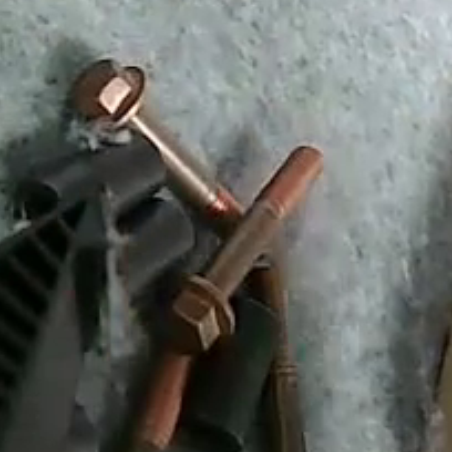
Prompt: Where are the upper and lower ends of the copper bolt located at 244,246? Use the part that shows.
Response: 313,148 and 174,346

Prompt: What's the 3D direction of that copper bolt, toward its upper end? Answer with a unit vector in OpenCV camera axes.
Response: (0.42, -0.56, 0.72)

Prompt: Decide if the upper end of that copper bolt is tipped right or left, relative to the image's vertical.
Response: right

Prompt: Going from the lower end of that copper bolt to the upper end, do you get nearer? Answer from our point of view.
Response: no

